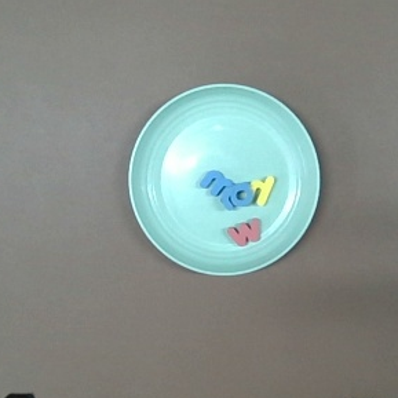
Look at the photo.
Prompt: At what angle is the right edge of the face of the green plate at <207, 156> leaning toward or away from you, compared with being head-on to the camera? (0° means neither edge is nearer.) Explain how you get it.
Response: Normal (right, down, forward): (-0.08, 0.03, -1.00)
Result: toward me by 4°

